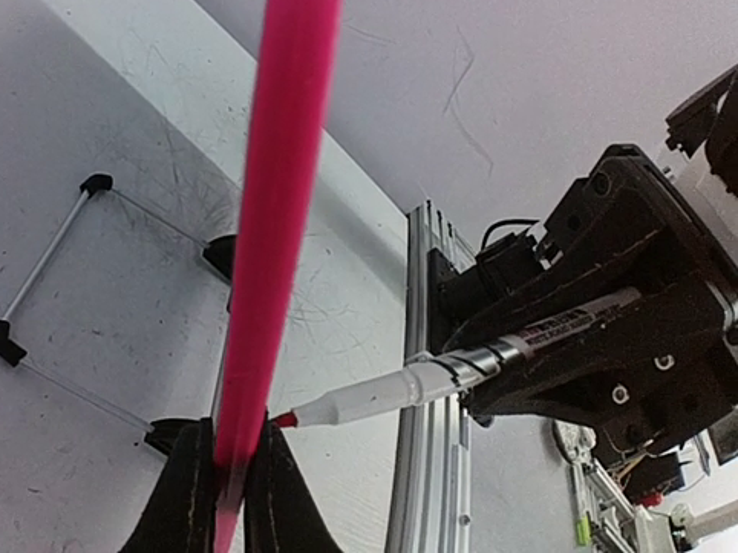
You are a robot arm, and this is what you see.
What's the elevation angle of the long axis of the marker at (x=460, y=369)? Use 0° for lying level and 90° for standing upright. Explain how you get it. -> Ends: left (x=275, y=426); right (x=639, y=290)
Axis, right to left (right, down, forward): (-0.87, 0.18, -0.46)
Up: (0.76, -0.47, -0.44)
Result: 33 degrees.
